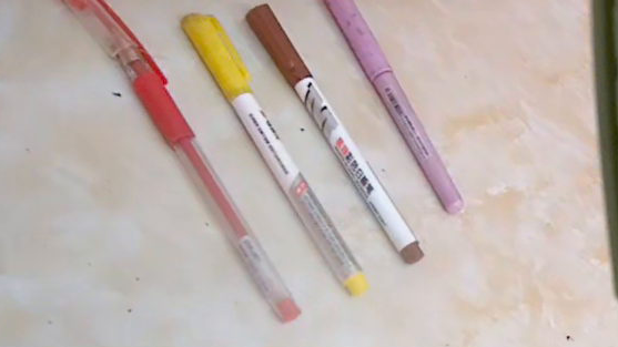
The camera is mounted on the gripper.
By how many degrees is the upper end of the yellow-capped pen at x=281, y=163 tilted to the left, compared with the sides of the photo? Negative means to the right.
31

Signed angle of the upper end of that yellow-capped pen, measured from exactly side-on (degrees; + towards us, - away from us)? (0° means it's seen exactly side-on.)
-20

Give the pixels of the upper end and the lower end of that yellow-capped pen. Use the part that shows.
x=193, y=13 and x=359, y=295

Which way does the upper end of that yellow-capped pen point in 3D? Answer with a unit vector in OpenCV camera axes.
(-0.46, -0.83, 0.31)

